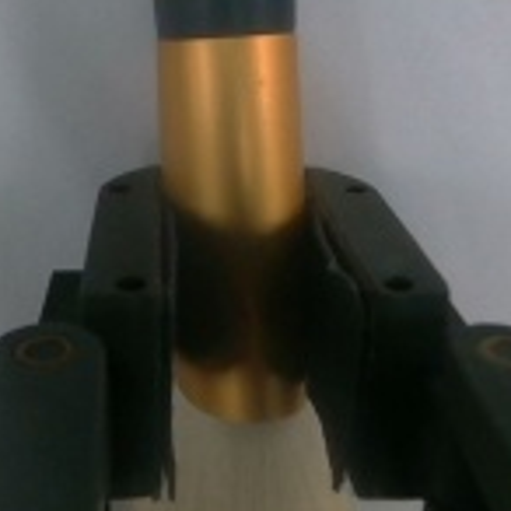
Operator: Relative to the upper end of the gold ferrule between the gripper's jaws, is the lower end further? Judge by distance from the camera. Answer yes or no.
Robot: yes
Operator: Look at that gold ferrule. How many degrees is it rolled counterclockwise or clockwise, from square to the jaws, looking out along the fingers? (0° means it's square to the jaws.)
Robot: 4 degrees counterclockwise
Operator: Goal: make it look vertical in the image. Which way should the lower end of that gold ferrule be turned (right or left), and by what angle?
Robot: turn it 2 degrees left
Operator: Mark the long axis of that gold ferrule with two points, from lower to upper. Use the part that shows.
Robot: column 241, row 421 and column 225, row 36
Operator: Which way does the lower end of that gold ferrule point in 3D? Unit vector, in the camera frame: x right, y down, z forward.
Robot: x=0.03, y=0.97, z=0.23
